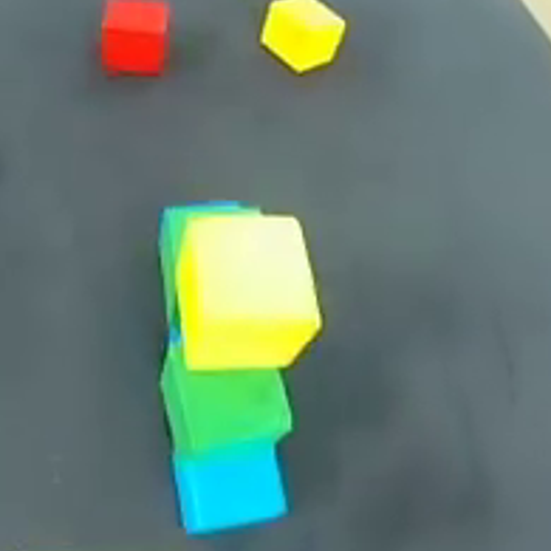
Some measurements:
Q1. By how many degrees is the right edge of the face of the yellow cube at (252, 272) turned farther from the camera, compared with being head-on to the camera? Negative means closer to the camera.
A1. 15

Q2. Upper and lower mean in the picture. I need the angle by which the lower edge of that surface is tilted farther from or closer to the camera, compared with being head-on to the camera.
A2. Closer by 28°.

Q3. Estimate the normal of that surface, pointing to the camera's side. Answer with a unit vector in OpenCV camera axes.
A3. [0.26, -0.46, -0.85]

